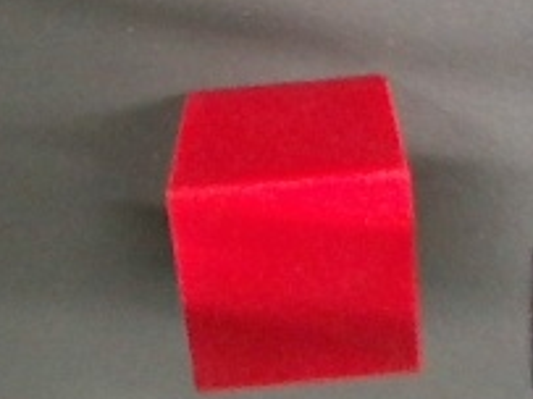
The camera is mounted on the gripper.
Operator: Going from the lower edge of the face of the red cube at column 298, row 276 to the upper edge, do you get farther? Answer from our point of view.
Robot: nope
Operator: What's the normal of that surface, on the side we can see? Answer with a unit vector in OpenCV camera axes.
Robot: [-0.01, 0.46, -0.89]
